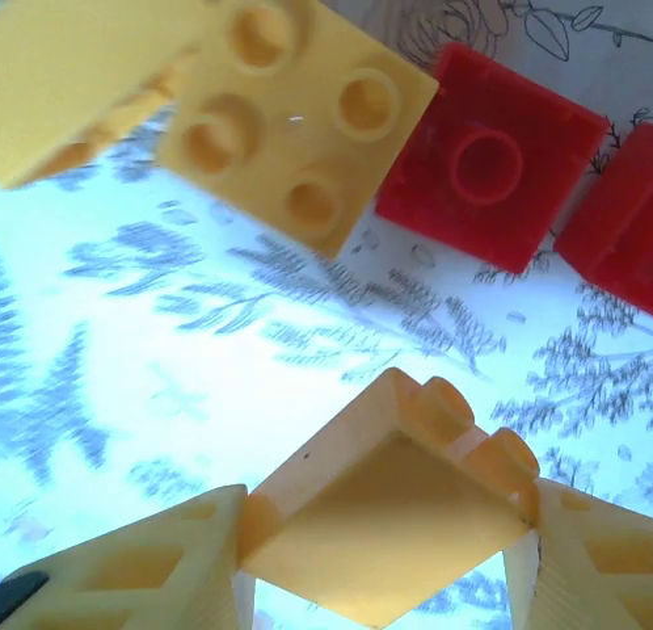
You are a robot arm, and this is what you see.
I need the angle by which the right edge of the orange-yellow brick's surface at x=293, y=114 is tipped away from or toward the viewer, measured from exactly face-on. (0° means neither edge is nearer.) Toward by 7°.
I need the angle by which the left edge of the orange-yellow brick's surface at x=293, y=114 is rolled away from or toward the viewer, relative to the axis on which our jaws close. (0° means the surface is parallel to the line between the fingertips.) Toward by 1°.
